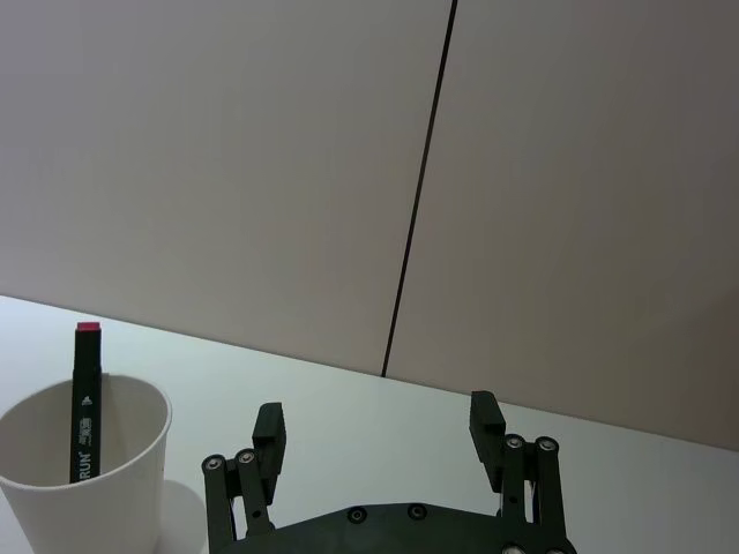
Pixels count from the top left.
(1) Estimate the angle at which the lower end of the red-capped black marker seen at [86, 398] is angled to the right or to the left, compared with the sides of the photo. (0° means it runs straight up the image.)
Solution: left by 1°
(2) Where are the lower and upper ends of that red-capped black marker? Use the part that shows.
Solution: [84, 480] and [88, 322]
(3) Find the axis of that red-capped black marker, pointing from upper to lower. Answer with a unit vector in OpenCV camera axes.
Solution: [0.05, 0.99, -0.12]
